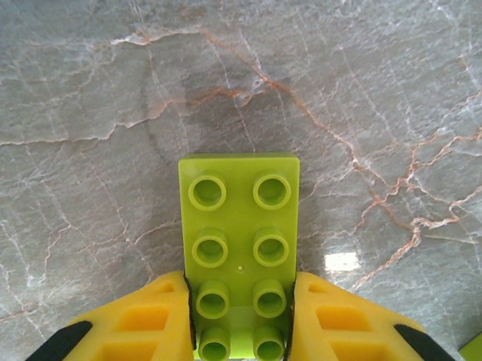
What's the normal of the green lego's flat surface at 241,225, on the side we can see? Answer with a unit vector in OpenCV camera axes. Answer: (0.01, 0.22, -0.97)
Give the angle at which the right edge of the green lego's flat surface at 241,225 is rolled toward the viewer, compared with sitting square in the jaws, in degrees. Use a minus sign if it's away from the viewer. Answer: -1
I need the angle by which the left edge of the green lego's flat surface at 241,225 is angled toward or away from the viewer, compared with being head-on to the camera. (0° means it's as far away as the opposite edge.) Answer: Toward by 1°
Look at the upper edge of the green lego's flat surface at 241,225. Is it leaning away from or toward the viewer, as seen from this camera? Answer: Toward
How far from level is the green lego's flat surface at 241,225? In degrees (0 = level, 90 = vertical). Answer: 1°
